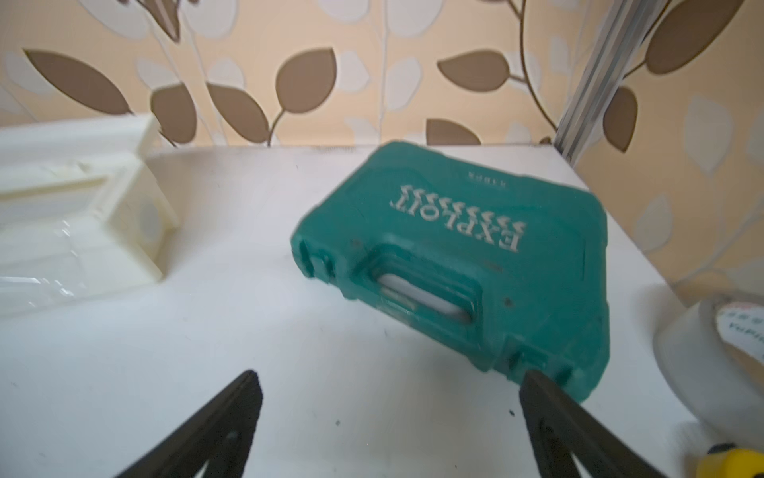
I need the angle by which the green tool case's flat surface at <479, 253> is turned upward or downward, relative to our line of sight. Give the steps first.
Normal (right, down, forward): (-0.01, -0.69, -0.72)
Result: 43 deg up.
